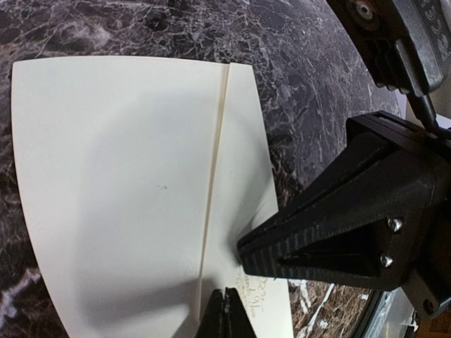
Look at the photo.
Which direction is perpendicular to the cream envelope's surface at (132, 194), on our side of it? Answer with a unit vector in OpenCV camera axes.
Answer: [0.60, -0.10, -0.79]
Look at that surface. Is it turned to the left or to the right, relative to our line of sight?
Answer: Right.
